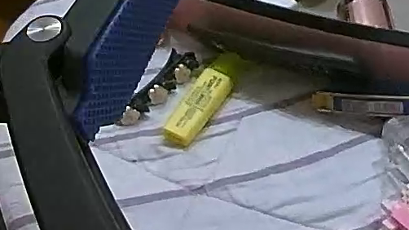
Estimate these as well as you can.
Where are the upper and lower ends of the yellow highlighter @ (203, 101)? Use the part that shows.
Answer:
(236, 56) and (169, 145)
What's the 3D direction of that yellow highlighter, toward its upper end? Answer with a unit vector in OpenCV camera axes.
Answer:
[0.47, -0.67, 0.57]
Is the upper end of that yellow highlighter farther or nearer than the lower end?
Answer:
farther
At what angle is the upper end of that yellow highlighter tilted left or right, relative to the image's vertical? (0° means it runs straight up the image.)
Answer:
37 deg right
